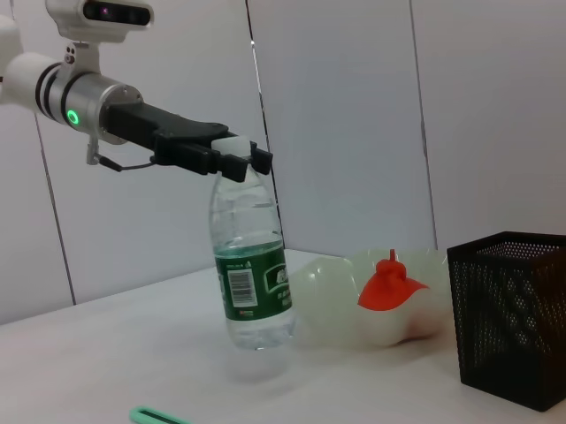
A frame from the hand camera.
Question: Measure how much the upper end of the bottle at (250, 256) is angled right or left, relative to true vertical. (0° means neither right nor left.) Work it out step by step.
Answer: Ends: upper (233, 168); lower (267, 348)
Axis, lower to upper (right, down, forward): x=-0.18, y=-0.98, z=-0.03
Up: x=-0.15, y=-0.98, z=-0.13
Result: left by 1 degree

